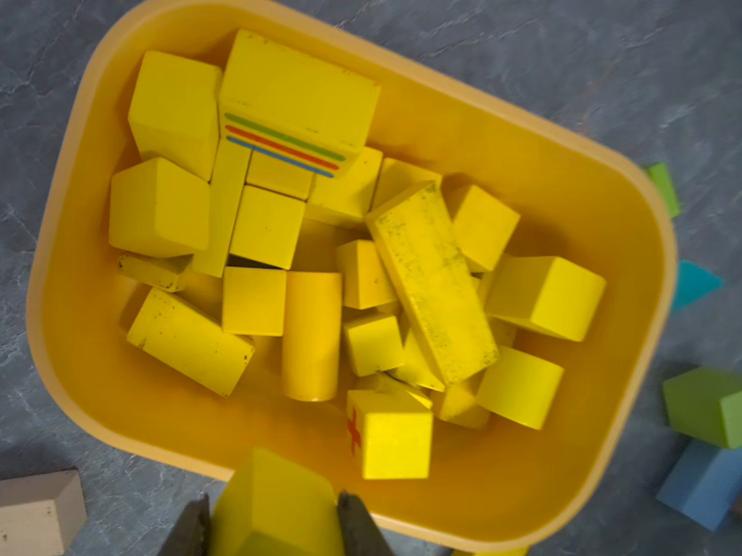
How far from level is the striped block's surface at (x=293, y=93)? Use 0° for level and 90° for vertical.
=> 2°.
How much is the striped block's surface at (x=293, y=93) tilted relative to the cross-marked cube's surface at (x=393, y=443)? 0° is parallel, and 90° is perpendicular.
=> 4°.
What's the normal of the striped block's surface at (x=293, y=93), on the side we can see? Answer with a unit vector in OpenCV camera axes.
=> x=0.34, y=-0.02, z=-0.94
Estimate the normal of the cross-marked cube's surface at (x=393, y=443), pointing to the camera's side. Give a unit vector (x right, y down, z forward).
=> x=0.33, y=0.05, z=-0.94
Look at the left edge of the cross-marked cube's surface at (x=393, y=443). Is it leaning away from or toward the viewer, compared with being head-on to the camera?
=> Toward the viewer.
